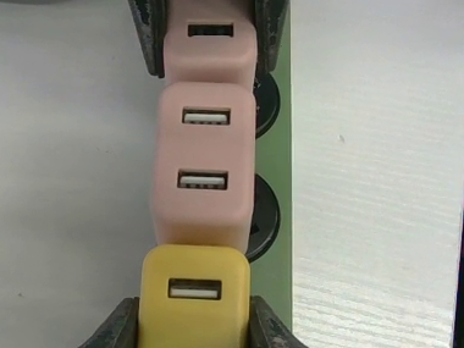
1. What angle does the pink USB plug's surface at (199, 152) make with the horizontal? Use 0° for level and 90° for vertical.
1 degree
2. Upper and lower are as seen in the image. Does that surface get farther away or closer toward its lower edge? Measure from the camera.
closer
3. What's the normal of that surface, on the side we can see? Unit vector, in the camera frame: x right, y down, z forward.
(0.04, -0.42, -0.91)
